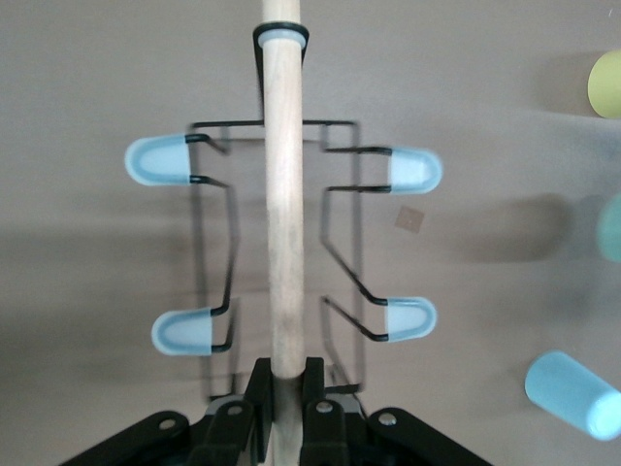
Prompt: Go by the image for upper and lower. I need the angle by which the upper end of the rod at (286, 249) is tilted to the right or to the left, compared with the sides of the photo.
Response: 1 deg left

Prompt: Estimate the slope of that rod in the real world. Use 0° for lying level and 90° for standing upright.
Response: 1 deg

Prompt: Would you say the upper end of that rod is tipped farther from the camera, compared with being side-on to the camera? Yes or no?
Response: no

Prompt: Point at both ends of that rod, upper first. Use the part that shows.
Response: (284, 39) and (288, 465)

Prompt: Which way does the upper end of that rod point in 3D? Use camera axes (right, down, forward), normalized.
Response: [0.00, -0.99, -0.13]

